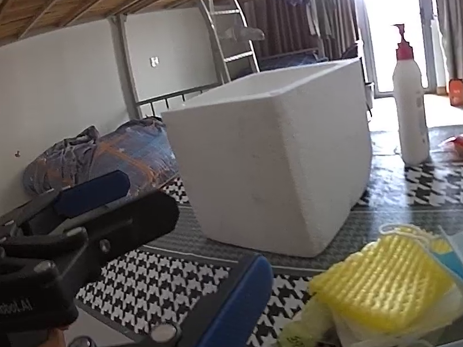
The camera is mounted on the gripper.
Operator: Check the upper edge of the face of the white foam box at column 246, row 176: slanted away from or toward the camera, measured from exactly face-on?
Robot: Toward
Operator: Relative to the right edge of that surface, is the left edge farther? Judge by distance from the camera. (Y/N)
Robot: Y
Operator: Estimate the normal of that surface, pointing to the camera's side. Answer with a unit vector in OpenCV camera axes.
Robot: x=-0.63, y=0.44, z=-0.64
